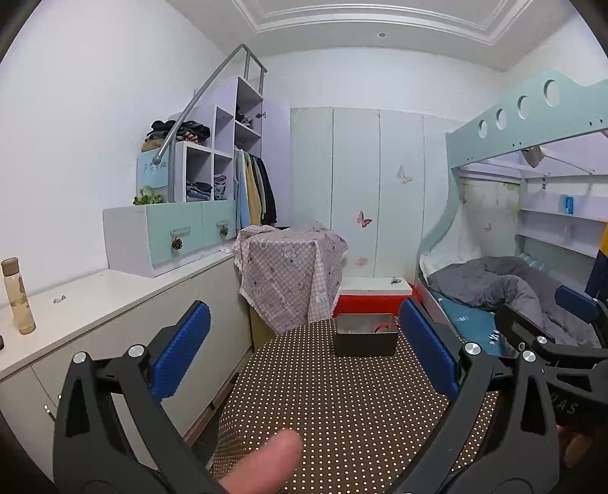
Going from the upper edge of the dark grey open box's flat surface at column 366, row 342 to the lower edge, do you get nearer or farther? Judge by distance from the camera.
farther
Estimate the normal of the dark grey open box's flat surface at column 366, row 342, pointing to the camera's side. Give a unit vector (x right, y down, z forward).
x=-0.12, y=0.18, z=-0.98
